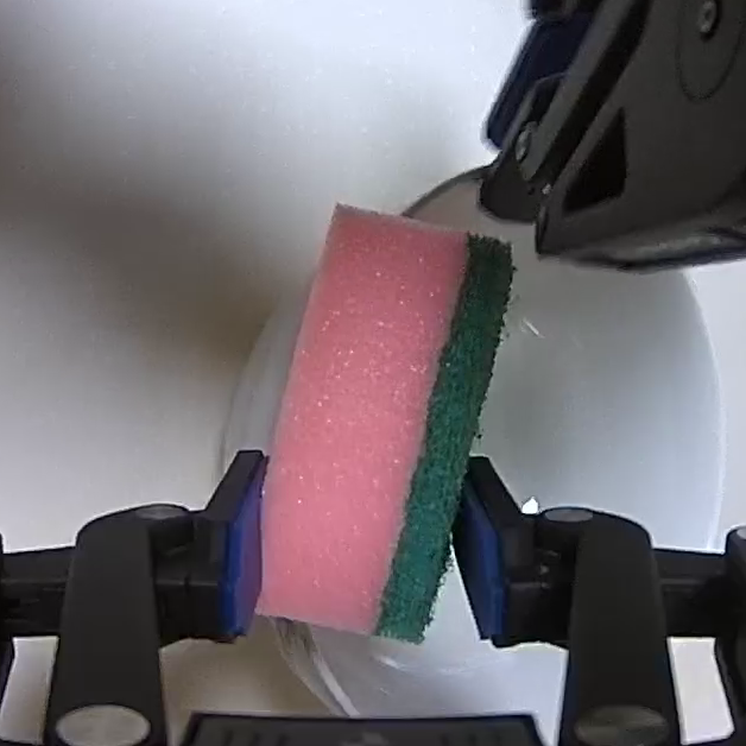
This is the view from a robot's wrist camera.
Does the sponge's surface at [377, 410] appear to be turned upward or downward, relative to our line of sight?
Upward
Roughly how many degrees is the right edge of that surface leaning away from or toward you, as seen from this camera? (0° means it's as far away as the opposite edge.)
0°
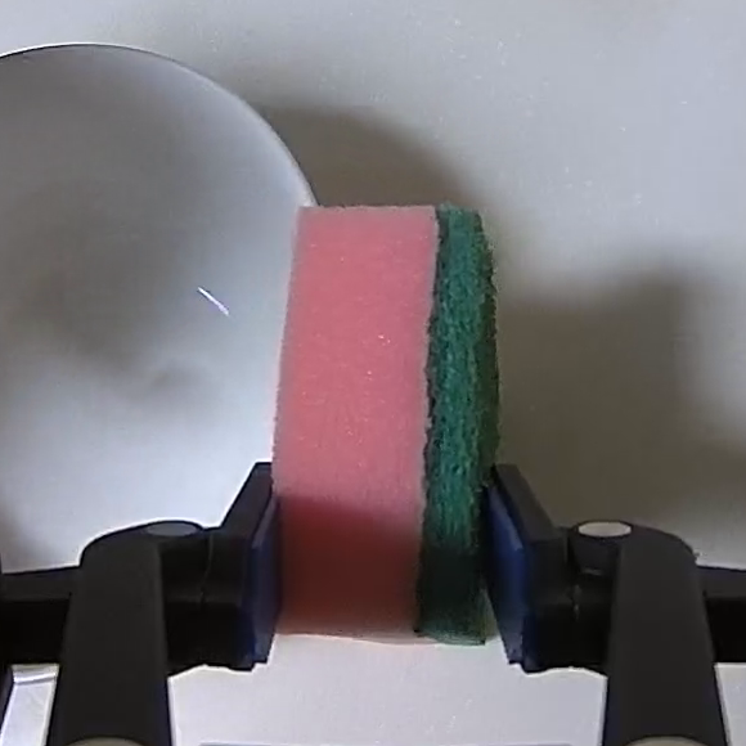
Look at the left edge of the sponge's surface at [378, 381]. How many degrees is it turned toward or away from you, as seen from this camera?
3° away from me
